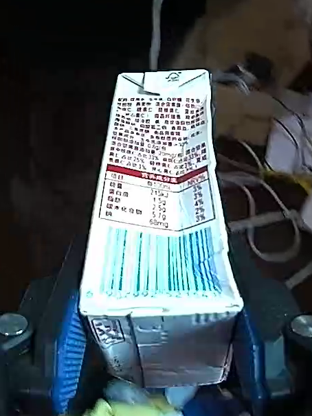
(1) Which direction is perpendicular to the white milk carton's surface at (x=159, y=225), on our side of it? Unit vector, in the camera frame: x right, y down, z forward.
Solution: (-0.05, -0.67, -0.74)
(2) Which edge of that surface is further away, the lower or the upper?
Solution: upper
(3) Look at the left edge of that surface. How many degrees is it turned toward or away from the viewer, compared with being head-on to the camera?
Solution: 3 deg away
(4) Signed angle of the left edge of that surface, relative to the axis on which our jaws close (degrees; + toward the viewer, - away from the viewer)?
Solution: -3
